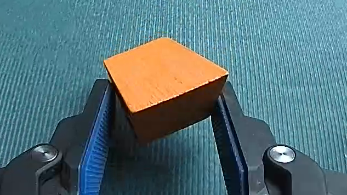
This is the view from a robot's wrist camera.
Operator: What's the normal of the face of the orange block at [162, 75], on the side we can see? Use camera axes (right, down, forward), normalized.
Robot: [-0.15, -0.79, -0.60]
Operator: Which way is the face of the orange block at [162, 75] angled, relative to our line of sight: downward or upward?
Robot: up
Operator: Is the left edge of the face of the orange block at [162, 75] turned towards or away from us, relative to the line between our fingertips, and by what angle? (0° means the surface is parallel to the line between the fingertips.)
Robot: away by 10 deg
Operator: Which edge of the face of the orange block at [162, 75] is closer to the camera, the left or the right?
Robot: right
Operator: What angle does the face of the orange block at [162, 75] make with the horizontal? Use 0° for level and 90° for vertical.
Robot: 32 deg
